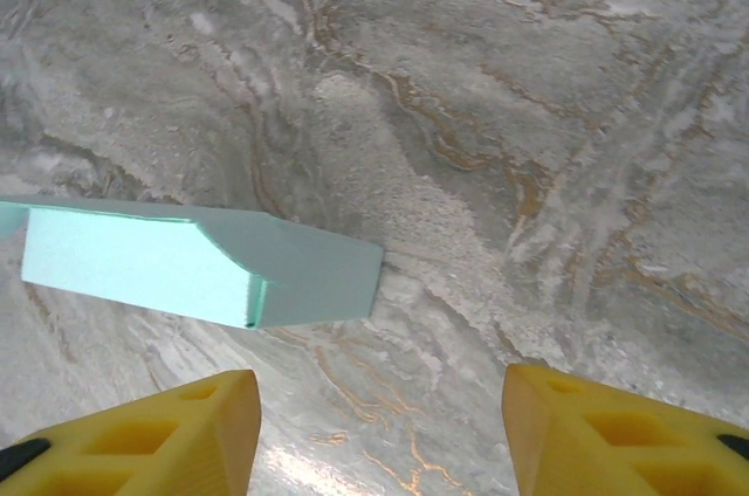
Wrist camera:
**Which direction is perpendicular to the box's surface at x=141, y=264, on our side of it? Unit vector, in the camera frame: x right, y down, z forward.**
(-0.40, -0.03, -0.92)

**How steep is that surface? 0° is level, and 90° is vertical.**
6 degrees

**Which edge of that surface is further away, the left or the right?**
Left

